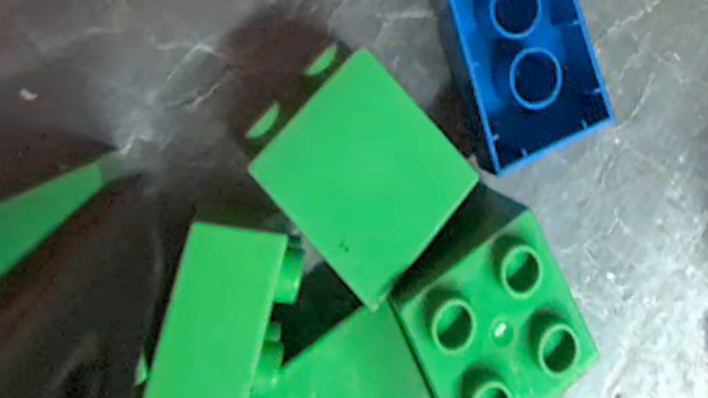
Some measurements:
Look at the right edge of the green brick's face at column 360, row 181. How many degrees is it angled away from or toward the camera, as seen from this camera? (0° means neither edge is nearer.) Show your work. Normal (right, down, forward): (0.10, 0.12, -0.99)
Result: 6 degrees away from the camera.
